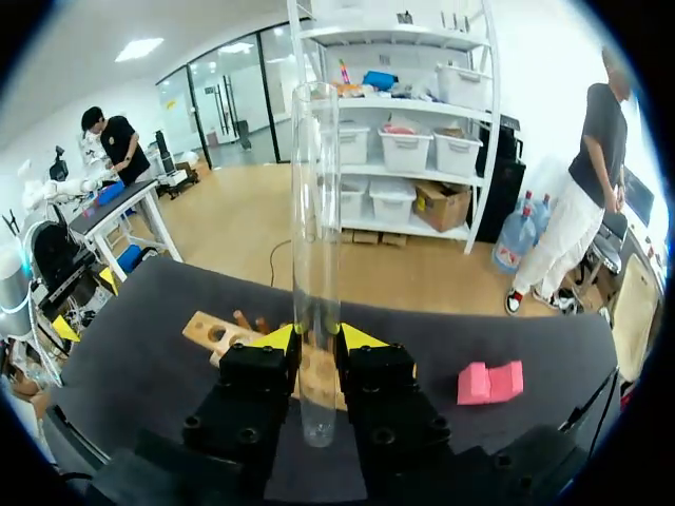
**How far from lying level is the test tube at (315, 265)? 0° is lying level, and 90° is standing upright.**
50 degrees

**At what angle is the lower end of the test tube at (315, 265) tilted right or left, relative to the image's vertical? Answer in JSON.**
{"direction": "right", "degrees": 1}

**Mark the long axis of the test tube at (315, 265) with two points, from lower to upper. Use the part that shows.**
(320, 446) and (315, 82)

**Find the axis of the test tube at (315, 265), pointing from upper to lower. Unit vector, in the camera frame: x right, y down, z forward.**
(0.01, 1.00, 0.00)

